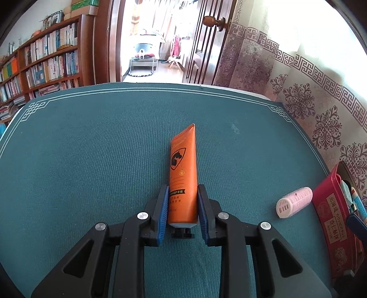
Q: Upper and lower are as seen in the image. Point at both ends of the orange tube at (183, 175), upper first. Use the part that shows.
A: (183, 123) and (182, 228)
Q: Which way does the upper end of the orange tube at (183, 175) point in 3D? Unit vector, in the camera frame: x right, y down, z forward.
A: x=0.01, y=-0.79, z=0.61
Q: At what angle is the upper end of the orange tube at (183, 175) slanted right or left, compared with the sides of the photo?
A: 1° right.
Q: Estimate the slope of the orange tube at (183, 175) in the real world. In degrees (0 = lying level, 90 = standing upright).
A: 4°.
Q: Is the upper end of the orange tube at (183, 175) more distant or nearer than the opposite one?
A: More distant.
